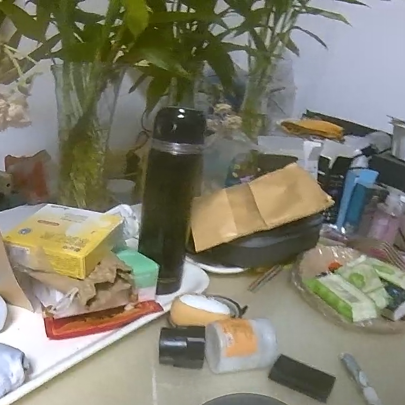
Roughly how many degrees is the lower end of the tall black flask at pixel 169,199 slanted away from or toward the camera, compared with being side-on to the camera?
away from the camera by 17°
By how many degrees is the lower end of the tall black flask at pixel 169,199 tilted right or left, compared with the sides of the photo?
left by 4°
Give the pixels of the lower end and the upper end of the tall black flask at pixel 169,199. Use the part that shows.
164,293 and 177,107
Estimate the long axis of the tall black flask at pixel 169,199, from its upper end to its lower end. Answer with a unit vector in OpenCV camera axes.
[-0.09, 0.96, 0.28]
